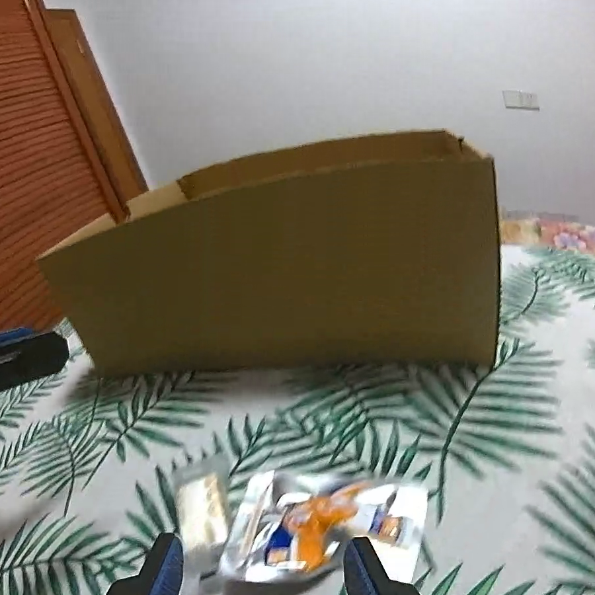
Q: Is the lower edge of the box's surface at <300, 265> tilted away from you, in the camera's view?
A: yes
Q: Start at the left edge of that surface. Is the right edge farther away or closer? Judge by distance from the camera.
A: closer
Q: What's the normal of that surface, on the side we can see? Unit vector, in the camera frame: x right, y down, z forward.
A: [-0.23, 0.50, -0.84]
